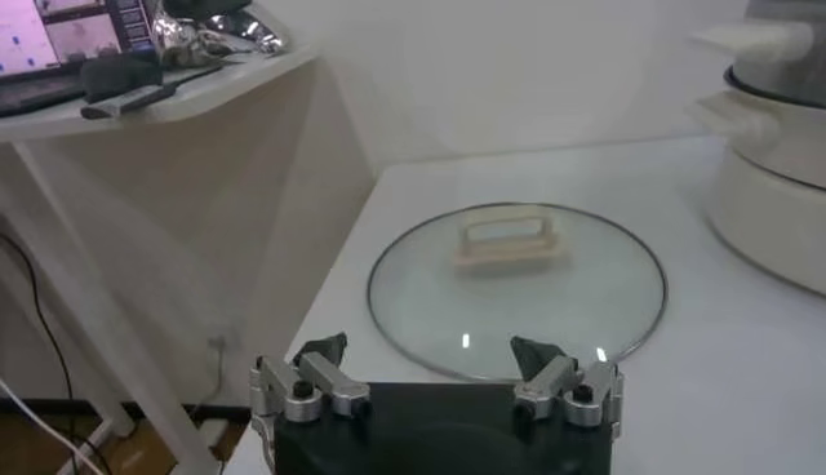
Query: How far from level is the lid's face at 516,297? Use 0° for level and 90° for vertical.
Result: 0 deg
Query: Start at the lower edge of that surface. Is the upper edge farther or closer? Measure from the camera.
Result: farther
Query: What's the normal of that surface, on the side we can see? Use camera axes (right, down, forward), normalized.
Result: [-0.16, -0.83, -0.53]
